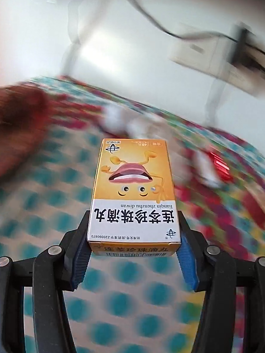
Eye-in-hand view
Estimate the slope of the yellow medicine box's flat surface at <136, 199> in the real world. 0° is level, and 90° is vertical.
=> 8°
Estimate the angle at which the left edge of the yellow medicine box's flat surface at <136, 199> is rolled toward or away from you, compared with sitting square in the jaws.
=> 1° toward
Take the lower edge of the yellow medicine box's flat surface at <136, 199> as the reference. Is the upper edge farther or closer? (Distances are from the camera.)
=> Farther
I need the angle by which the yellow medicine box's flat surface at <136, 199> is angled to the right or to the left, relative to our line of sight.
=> 2° right
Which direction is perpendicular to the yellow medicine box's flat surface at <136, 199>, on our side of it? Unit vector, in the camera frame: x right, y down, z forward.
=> (0.02, -0.61, -0.79)
